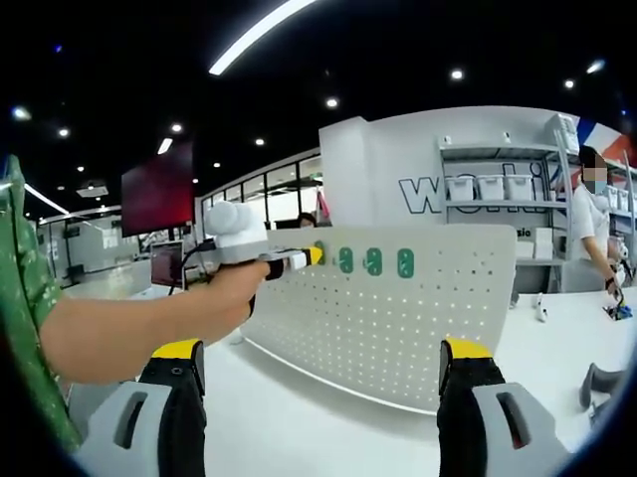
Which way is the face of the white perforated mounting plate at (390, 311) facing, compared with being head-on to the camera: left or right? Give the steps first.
Normal (right, down, forward): (-0.62, 0.12, -0.78)
Result: Left
